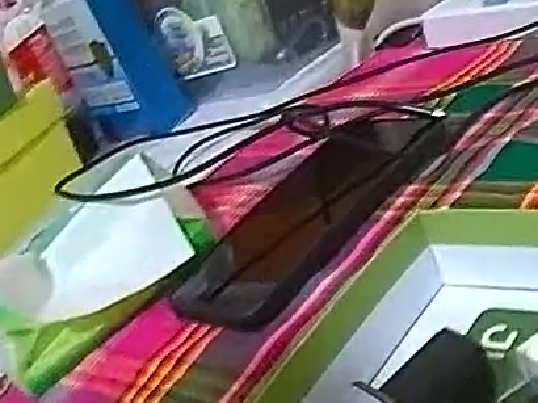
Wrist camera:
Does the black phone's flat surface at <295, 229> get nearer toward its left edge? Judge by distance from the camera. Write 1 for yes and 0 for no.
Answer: 0
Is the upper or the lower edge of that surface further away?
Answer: upper
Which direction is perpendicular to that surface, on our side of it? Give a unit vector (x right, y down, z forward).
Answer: [-0.40, -0.83, -0.39]
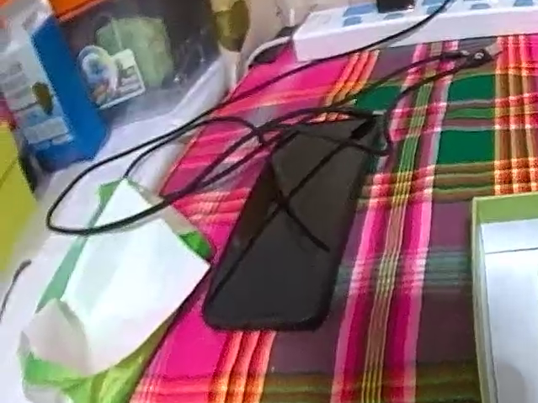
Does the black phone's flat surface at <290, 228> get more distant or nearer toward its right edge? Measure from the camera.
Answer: nearer
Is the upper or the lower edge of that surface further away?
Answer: upper
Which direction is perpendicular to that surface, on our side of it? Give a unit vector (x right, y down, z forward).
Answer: [-0.35, -0.75, -0.56]
